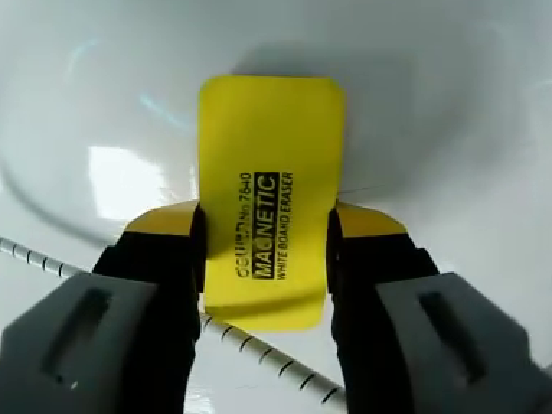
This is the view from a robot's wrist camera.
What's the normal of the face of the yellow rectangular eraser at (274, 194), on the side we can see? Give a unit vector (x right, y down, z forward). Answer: [0.06, 0.34, -0.94]
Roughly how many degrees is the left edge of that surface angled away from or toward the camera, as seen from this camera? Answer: 3 deg toward
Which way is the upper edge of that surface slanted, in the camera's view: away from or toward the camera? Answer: toward
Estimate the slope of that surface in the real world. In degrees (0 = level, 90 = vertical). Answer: 3 deg
